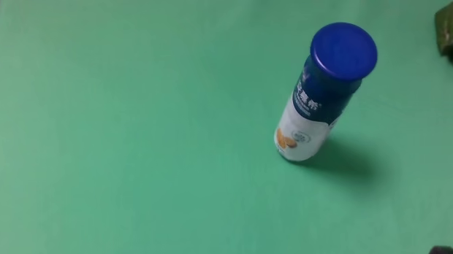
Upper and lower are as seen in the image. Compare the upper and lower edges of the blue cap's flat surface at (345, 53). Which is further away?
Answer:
upper
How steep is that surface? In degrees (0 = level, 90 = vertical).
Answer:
3 deg
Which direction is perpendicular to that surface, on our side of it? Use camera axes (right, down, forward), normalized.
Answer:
[0.06, -0.36, -0.93]
